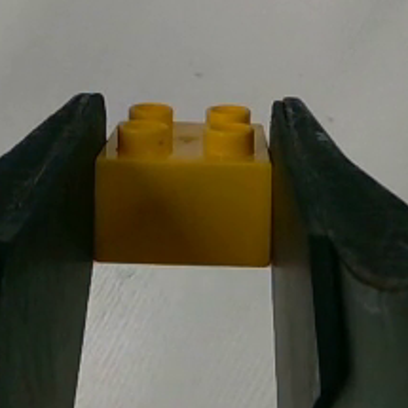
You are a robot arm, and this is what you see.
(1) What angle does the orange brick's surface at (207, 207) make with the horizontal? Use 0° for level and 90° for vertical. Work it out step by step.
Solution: Normal (right, down, forward): x=-0.09, y=0.36, z=-0.93
Up: x=-0.13, y=-0.15, z=-0.98
Result: 29°
